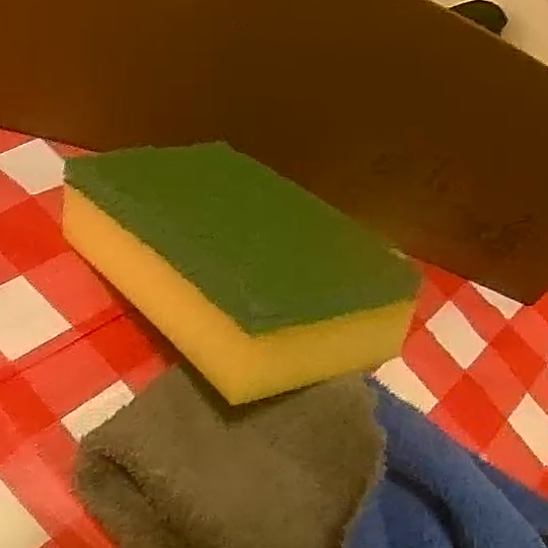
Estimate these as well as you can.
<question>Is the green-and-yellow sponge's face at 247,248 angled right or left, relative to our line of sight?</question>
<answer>right</answer>
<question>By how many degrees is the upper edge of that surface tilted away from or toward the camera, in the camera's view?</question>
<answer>57 degrees away</answer>
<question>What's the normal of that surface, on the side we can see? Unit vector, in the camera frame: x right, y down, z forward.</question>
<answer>[0.21, -0.80, -0.56]</answer>
